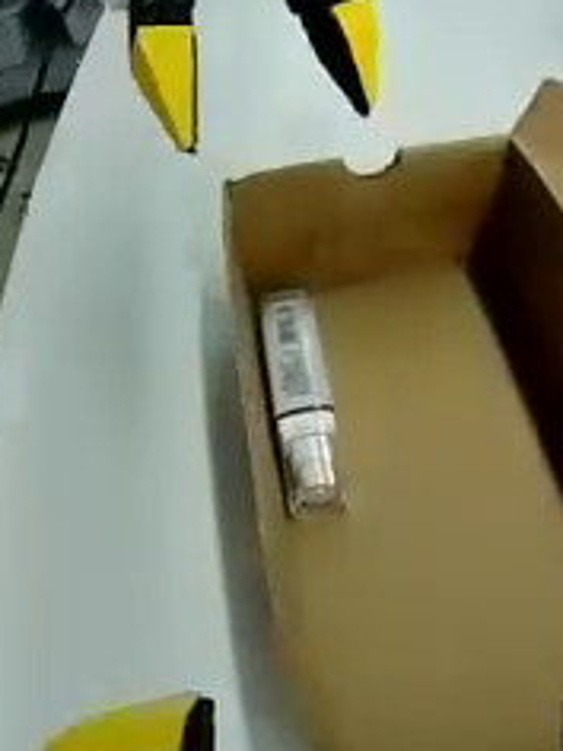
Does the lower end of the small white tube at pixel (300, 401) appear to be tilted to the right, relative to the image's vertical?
yes
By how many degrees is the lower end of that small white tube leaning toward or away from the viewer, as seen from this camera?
33° toward the viewer
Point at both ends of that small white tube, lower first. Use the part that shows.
(318, 510) and (285, 291)
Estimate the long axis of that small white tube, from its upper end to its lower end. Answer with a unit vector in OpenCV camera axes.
x=0.11, y=0.82, z=-0.57
